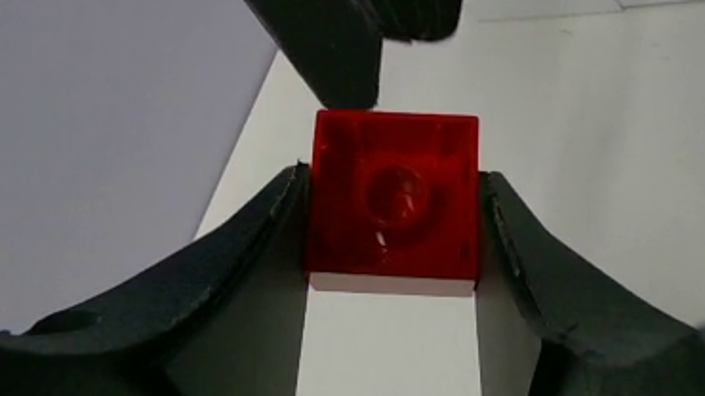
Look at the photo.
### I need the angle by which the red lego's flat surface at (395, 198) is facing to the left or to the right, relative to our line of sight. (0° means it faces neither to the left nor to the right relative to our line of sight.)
5° left

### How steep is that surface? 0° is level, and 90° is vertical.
31°

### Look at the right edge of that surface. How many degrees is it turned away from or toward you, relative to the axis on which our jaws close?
3° toward

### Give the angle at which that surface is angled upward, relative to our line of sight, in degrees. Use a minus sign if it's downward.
15

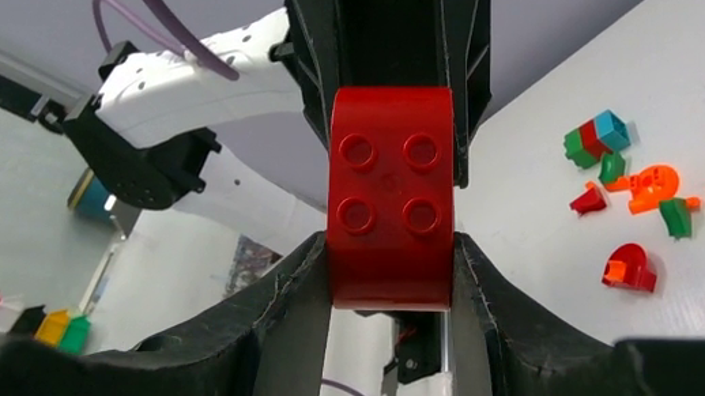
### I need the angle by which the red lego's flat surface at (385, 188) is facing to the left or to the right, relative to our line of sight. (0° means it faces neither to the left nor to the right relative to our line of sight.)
2° left

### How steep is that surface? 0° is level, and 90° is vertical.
59°

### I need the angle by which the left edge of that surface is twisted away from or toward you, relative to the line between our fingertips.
2° toward

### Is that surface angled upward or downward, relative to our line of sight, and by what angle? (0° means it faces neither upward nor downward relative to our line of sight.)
8° up

